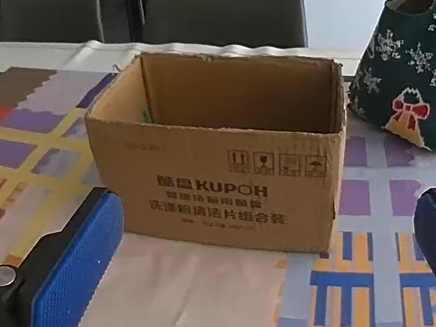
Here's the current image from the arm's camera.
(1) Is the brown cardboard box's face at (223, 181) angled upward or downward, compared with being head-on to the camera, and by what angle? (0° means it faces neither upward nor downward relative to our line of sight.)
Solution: 43 deg downward.
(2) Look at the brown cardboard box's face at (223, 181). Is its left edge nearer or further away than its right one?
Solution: Further away.
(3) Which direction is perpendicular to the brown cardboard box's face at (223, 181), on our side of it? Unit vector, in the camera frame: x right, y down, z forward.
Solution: (-0.23, 0.63, -0.74)
